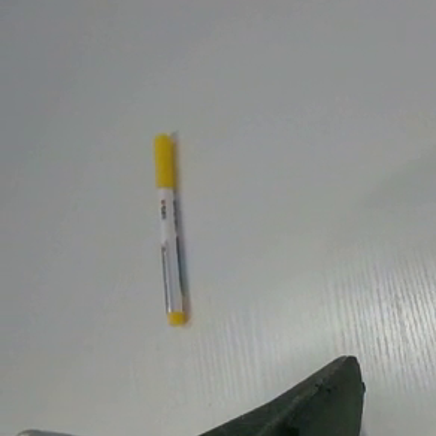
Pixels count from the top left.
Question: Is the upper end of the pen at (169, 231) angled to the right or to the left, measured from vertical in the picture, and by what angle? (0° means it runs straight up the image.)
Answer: 4° to the left

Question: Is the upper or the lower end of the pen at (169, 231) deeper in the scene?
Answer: the upper end

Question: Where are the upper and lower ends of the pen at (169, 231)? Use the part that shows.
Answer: (163, 134) and (176, 325)

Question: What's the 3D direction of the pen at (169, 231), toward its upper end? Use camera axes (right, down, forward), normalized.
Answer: x=-0.05, y=-0.91, z=0.42

